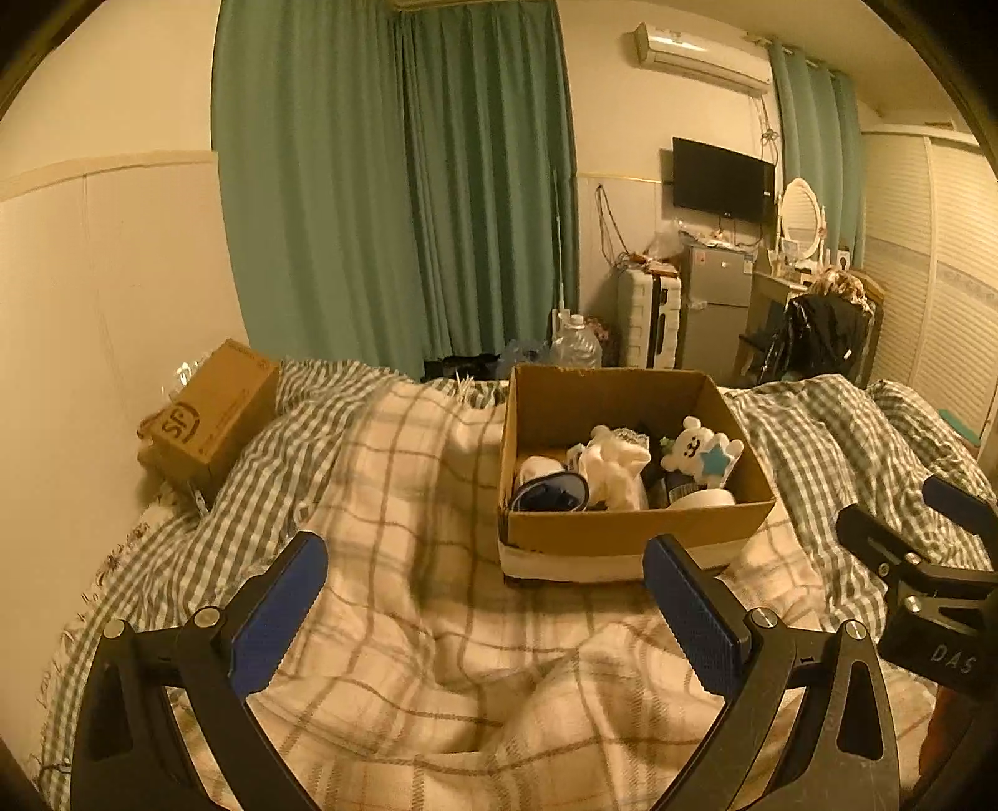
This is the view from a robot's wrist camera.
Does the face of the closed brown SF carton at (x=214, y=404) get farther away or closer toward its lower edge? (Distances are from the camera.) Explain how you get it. Normal (right, down, forward): [0.51, -0.60, -0.61]
Result: closer
